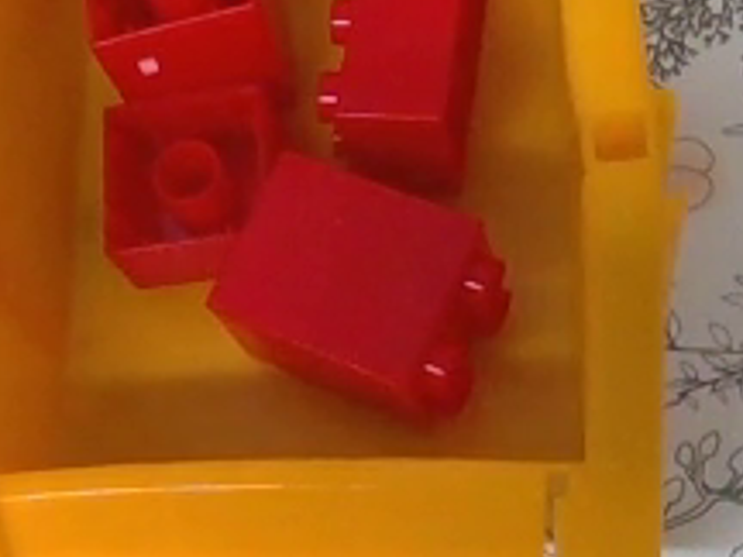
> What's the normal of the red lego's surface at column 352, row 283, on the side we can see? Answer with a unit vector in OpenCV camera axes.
[-0.15, -0.32, -0.94]
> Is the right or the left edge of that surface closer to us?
Right.
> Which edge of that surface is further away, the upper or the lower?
Upper.
